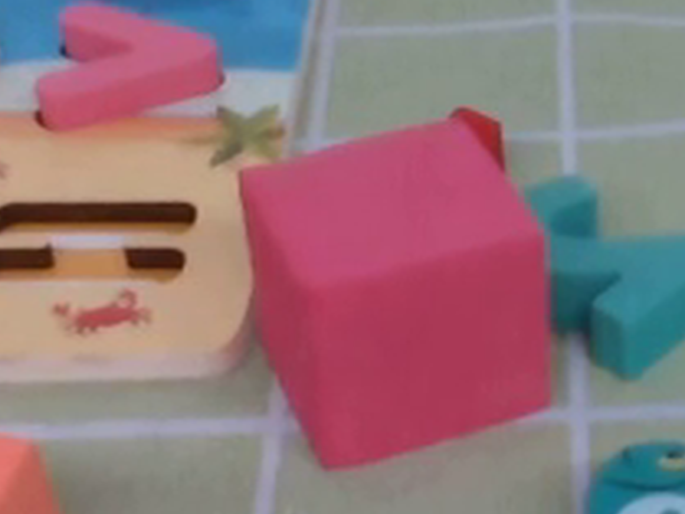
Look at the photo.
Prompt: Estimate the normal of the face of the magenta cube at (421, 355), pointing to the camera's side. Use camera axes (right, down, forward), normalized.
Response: x=0.31, y=0.57, z=-0.76

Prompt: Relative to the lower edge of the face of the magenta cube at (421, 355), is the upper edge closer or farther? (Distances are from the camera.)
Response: Closer

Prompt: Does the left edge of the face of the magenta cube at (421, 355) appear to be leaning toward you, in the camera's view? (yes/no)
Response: Yes

